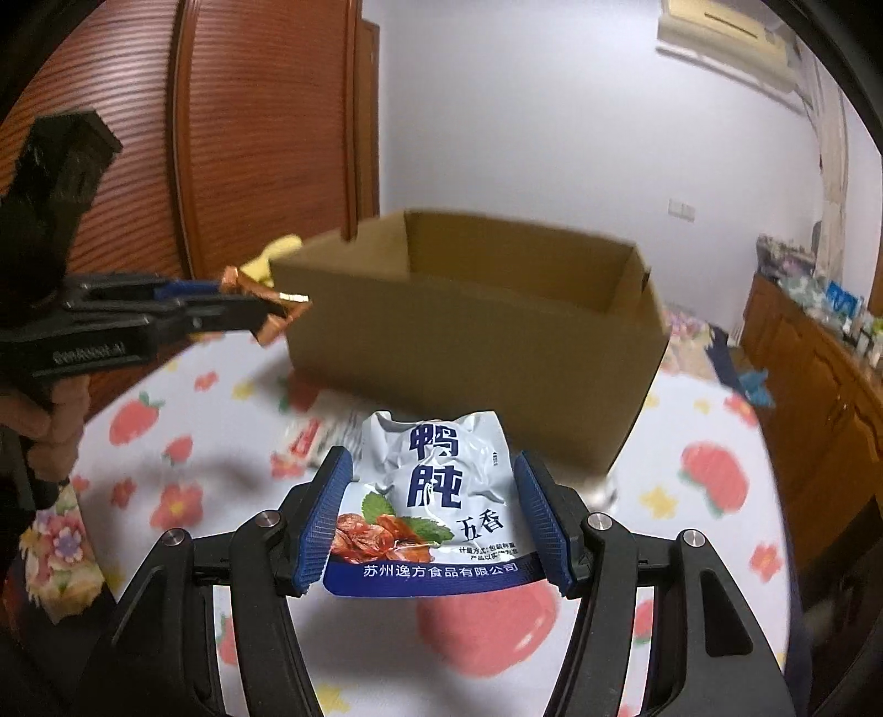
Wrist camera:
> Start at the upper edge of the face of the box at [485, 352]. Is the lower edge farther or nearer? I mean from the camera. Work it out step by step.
Normal (right, down, forward): x=-0.43, y=0.54, z=-0.73
Result: farther
